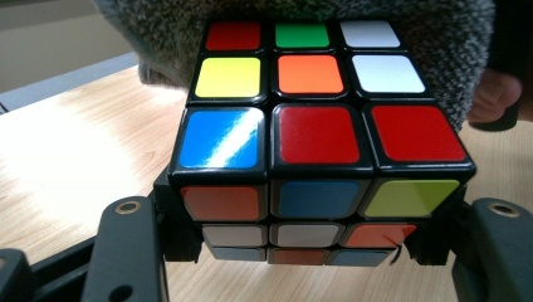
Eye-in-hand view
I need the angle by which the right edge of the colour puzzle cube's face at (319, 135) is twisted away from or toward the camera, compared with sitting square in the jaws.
2° toward
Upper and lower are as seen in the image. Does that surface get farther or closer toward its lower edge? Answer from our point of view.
Closer
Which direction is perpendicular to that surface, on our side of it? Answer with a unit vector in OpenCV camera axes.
x=-0.02, y=-0.54, z=-0.84
